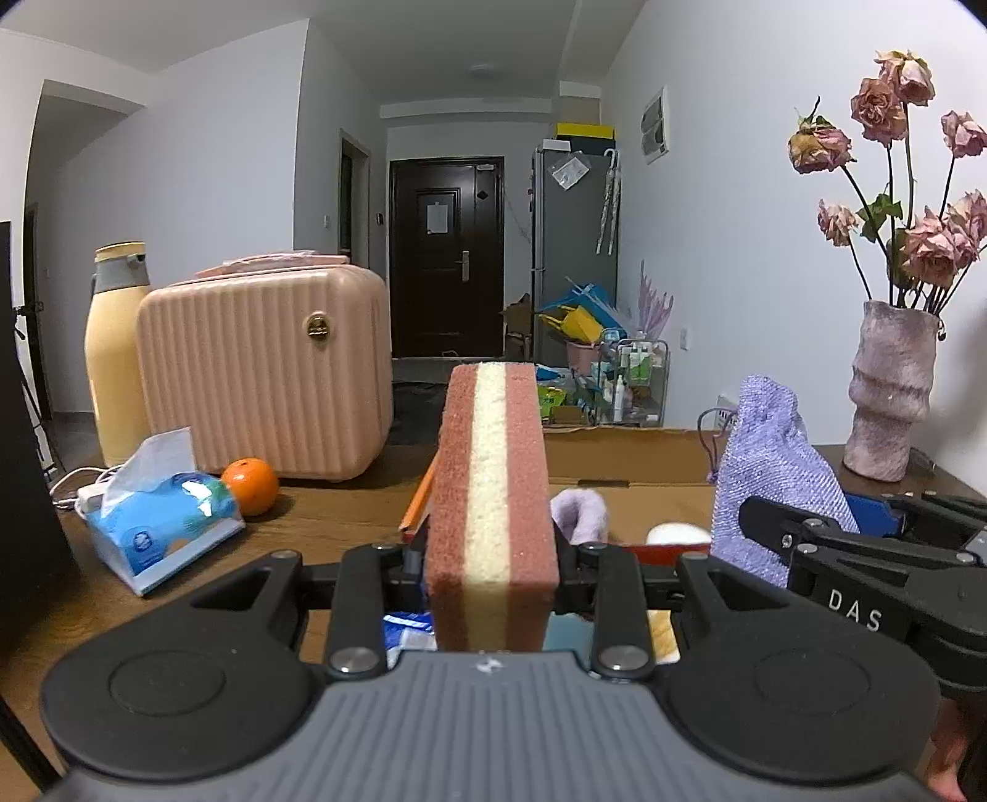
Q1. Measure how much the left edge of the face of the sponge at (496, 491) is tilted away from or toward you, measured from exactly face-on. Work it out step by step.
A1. Normal (right, down, forward): [-0.02, -0.81, -0.58]
Result: 1° away from me

